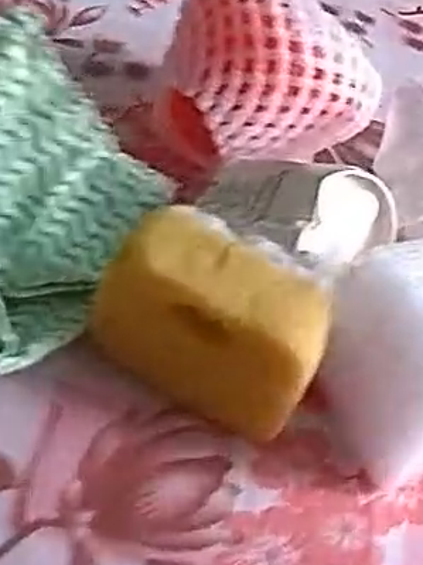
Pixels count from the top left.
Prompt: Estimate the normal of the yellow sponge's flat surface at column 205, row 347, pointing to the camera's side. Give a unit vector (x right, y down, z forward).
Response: (-0.45, 0.60, -0.66)

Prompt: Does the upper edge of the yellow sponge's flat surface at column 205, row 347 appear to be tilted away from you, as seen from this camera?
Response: No.

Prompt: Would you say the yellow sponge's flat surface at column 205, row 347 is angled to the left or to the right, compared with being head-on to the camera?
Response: Left.

